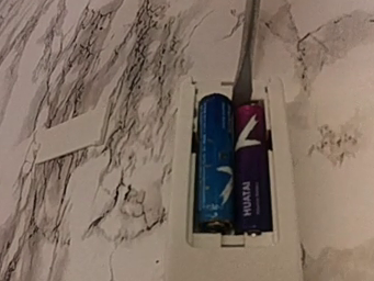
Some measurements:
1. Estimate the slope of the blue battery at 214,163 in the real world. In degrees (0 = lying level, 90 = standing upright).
2 degrees
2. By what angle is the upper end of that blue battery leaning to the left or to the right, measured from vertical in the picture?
right by 1 degree
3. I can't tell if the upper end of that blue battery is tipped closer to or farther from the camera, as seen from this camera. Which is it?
farther
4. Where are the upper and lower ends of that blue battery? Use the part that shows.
216,93 and 214,233
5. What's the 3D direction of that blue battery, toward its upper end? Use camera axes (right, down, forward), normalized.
x=0.05, y=-0.83, z=0.55
